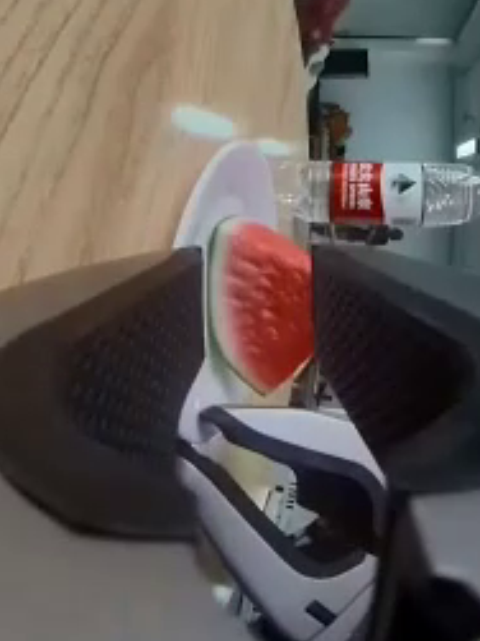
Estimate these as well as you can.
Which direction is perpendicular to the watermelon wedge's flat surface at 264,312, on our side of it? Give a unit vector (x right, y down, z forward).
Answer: (-0.06, 0.51, -0.86)
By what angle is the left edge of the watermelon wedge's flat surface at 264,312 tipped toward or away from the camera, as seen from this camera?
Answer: 0°.
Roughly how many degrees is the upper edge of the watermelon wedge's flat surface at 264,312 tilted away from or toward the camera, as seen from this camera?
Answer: Toward by 30°.
